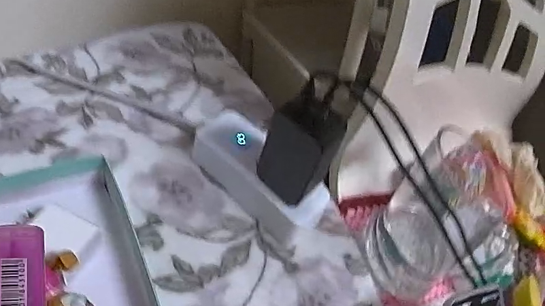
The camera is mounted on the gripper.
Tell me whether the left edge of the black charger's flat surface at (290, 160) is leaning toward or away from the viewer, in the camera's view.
Away.
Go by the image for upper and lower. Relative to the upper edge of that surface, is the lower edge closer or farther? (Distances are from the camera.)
Farther.
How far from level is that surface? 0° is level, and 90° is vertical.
89°.
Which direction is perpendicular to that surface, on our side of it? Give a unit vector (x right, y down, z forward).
[-0.56, 0.48, -0.67]
